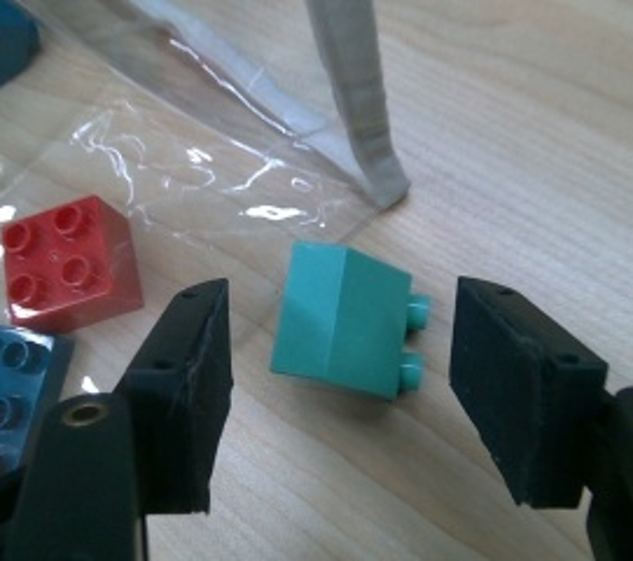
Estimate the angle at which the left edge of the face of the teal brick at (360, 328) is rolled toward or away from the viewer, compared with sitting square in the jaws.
36° toward the viewer

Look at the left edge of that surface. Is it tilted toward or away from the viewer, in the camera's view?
Toward the viewer

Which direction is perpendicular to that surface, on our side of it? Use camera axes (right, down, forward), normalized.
[0.62, -0.06, -0.78]

